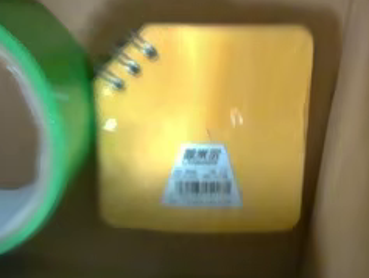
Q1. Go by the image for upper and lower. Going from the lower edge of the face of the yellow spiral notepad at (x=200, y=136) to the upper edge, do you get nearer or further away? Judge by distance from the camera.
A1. Nearer

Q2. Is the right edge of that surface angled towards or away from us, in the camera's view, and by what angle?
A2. 0°

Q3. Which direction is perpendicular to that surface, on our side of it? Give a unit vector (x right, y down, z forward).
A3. [-0.03, 0.31, -0.95]

